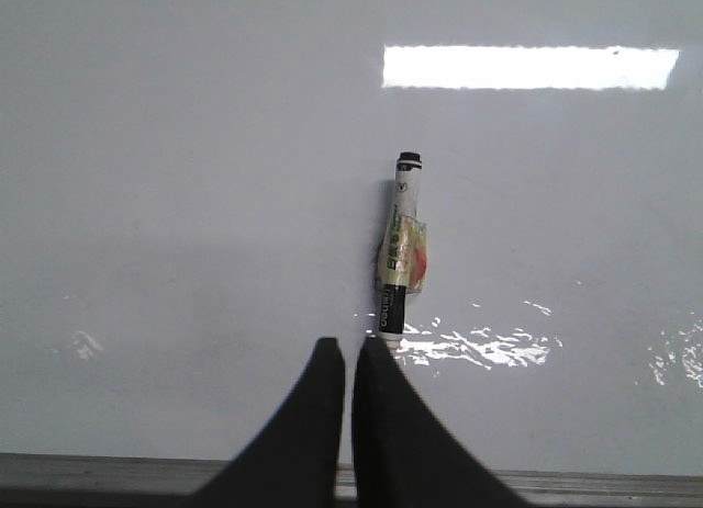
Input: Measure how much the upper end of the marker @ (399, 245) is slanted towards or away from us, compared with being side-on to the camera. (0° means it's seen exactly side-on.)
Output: Away from us by 3°.
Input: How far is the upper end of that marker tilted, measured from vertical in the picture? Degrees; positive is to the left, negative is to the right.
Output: -6
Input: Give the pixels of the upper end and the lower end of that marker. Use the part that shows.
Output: (408, 152) and (389, 340)
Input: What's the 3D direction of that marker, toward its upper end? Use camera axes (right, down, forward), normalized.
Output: (0.11, -0.99, 0.03)
